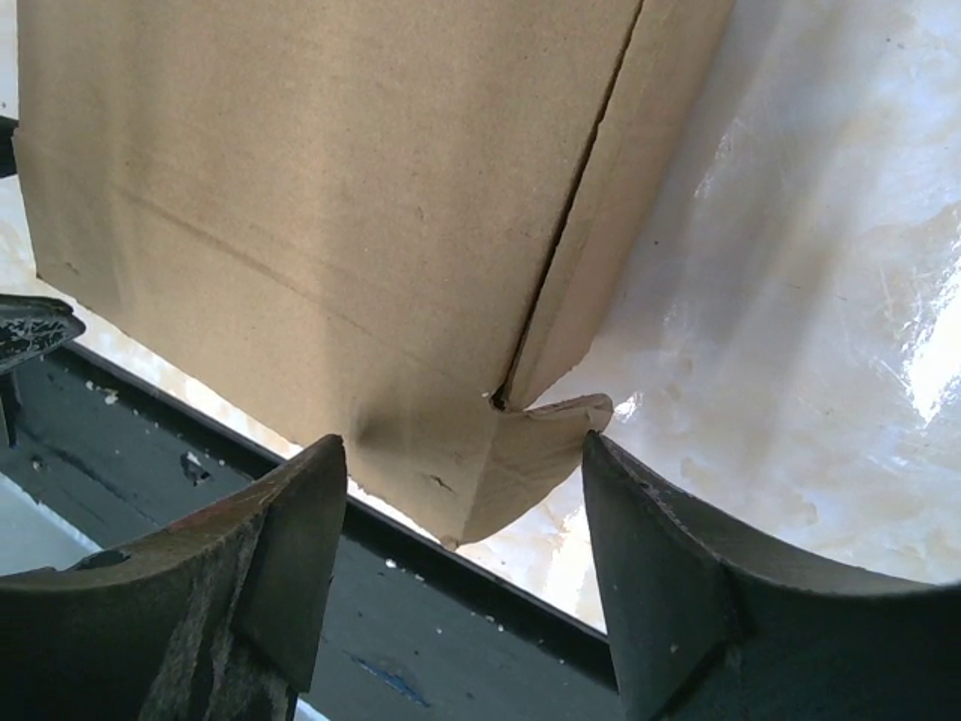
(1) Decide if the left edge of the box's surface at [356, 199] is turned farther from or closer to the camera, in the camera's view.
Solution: Farther.
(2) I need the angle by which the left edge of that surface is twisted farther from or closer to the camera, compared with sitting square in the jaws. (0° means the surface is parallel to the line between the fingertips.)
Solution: 28° farther.
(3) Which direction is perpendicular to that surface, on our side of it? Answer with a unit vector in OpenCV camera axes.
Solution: x=-0.47, y=0.28, z=-0.84
